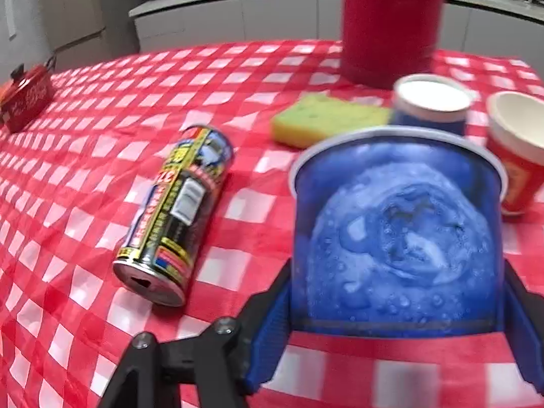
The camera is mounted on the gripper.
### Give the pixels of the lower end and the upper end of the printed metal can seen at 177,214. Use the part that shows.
148,302 and 217,129

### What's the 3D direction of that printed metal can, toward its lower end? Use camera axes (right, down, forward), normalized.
[-0.19, 0.78, -0.60]

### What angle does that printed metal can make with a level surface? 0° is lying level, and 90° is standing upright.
2°.

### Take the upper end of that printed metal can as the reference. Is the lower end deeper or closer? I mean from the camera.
Closer.

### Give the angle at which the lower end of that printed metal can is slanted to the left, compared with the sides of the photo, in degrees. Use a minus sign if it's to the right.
22

